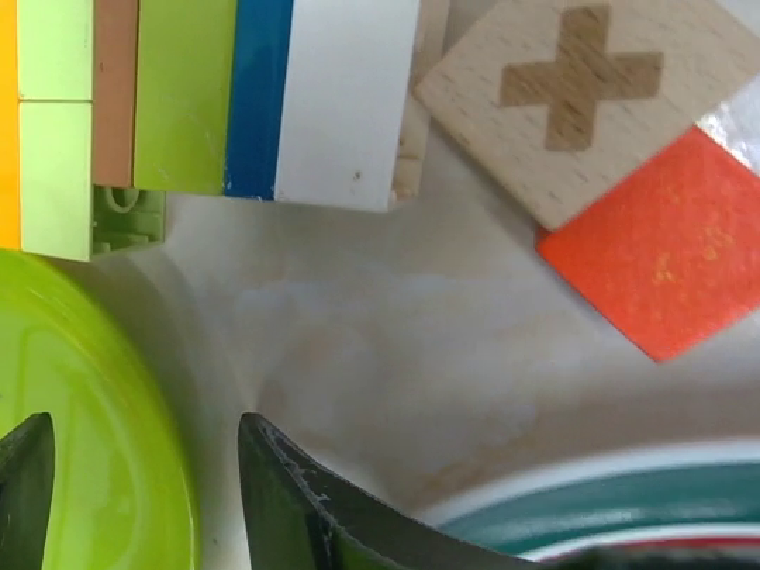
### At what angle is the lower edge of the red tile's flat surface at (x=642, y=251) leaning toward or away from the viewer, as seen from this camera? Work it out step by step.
Normal (right, down, forward): x=-0.17, y=0.28, z=-0.94
Result: away by 14°

